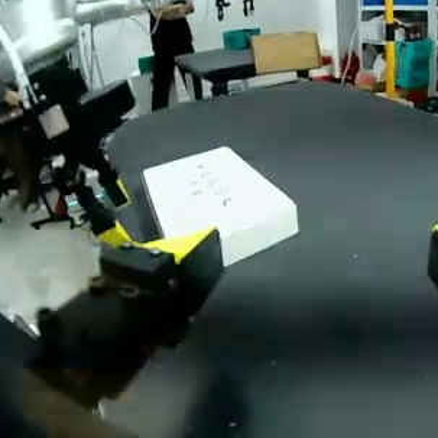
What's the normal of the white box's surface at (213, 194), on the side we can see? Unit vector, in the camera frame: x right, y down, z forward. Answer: [-0.20, -0.78, -0.59]
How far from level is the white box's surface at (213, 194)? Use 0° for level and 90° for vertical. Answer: 1°
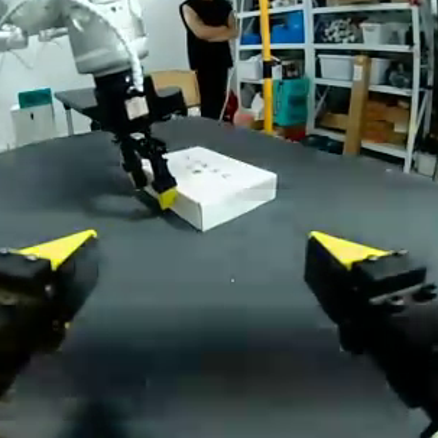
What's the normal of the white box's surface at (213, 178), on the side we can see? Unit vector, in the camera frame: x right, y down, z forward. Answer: [-0.01, -0.85, -0.53]
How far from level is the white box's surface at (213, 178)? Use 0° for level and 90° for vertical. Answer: 1°
